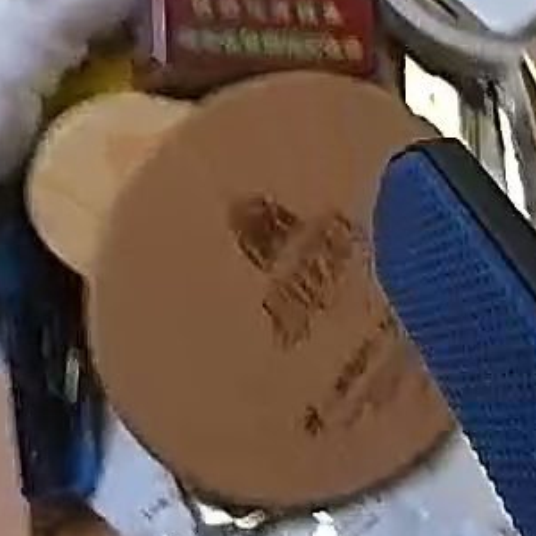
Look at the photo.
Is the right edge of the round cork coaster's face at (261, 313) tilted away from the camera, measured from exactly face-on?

Yes

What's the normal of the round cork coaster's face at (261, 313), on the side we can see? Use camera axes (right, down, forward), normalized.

x=0.28, y=-0.01, z=-0.96

